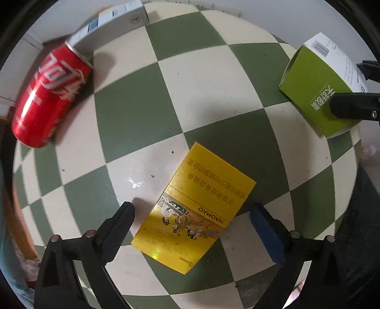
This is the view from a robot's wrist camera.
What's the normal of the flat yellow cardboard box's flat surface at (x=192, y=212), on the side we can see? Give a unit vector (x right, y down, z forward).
(-0.03, -0.12, -0.99)
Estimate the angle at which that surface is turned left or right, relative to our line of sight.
Left by 1 deg
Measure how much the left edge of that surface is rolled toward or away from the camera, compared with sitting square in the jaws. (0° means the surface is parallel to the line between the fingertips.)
Away by 2 deg
